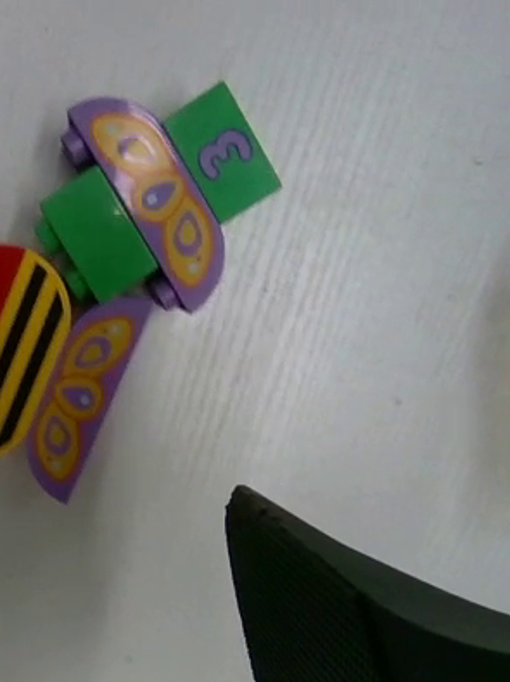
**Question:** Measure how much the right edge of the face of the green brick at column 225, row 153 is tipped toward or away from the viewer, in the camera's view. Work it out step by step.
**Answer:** Normal (right, down, forward): x=0.26, y=0.08, z=-0.96
Result: away by 13 degrees

